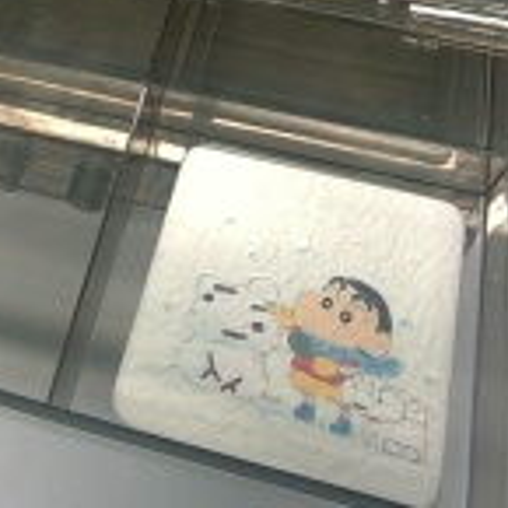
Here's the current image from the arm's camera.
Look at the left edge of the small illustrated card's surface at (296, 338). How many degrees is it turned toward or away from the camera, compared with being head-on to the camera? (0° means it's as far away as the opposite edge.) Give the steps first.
Normal (right, down, forward): [0.06, -0.30, -0.95]
Result: 6° toward
